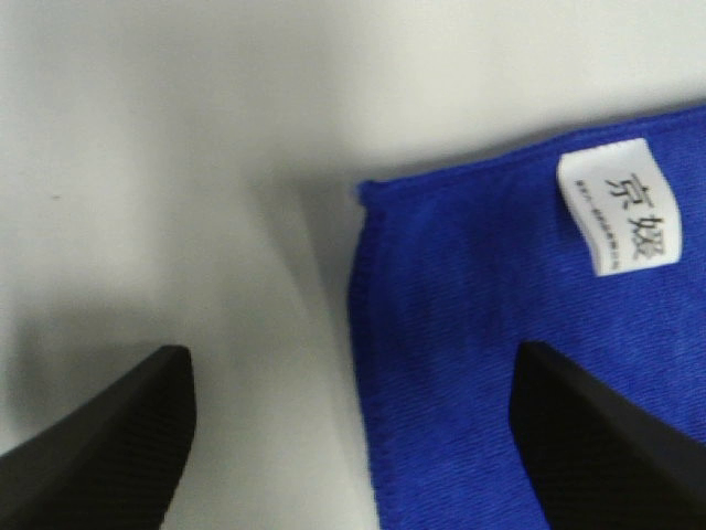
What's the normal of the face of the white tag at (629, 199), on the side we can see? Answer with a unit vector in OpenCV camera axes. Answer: (0.07, -0.43, -0.90)
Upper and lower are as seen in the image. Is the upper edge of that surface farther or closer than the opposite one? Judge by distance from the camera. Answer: Farther
